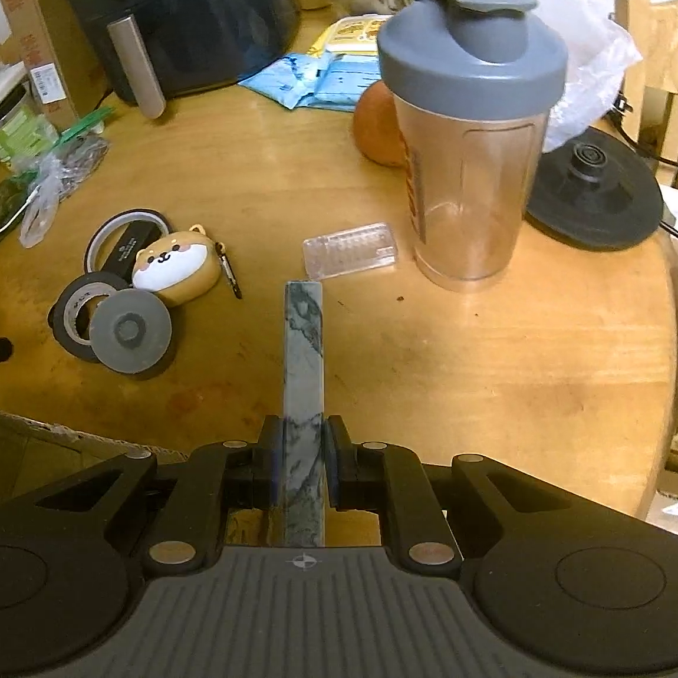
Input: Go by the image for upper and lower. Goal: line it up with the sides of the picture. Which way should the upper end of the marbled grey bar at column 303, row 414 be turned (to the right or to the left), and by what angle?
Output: turn it 1° to the left
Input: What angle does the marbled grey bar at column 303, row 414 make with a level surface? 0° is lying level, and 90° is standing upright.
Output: 10°
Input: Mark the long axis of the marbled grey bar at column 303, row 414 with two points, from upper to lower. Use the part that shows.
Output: column 305, row 281 and column 302, row 547
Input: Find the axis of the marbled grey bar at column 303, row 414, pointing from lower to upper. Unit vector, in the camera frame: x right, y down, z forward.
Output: (-0.01, -0.96, 0.28)
